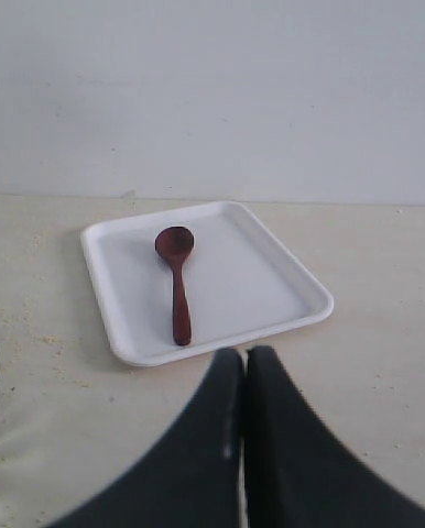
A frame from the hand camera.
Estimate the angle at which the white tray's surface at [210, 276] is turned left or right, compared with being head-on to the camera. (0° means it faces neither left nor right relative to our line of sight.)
4 degrees left.
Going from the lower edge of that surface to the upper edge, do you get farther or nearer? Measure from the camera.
Farther.
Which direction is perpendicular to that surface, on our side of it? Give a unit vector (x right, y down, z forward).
(-0.03, -0.86, -0.51)
